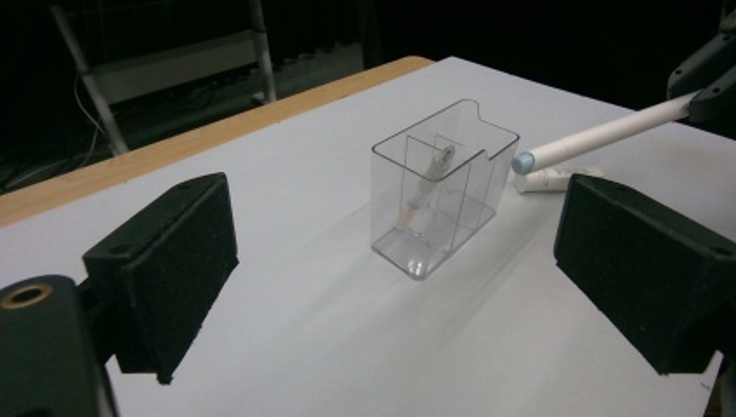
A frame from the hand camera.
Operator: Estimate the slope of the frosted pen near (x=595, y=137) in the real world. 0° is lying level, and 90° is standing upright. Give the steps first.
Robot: Ends: left (x=512, y=167); right (x=699, y=100)
Axis, right to left (right, down, forward): [-0.91, 0.32, -0.24]
Up: [0.00, -0.76, -0.65]
Result: 5°
